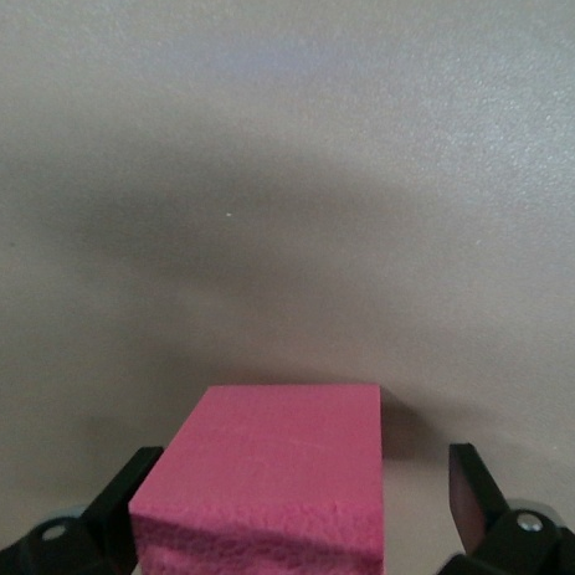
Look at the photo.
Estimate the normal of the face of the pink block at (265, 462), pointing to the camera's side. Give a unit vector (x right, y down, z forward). [-0.05, -0.97, -0.25]
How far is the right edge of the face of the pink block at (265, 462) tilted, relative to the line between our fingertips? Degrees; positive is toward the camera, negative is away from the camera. 1
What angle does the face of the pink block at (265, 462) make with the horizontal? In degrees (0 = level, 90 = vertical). 89°
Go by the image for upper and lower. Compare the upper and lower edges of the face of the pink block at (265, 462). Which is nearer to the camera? the lower edge
